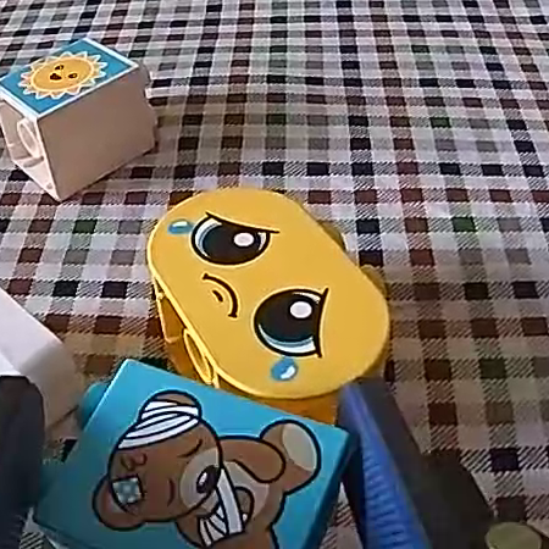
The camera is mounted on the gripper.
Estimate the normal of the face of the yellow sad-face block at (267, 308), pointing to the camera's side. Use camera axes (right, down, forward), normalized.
x=-0.03, y=-0.68, z=-0.73
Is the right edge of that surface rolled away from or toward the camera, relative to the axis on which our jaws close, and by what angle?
7 deg toward the camera
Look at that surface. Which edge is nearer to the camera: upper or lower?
the lower edge
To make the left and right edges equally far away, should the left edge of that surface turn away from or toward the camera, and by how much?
turn it 3 deg toward the camera
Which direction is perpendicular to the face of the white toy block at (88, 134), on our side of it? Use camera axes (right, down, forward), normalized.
x=0.70, y=0.47, z=-0.54
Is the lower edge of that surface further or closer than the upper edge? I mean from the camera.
further
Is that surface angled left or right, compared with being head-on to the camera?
right
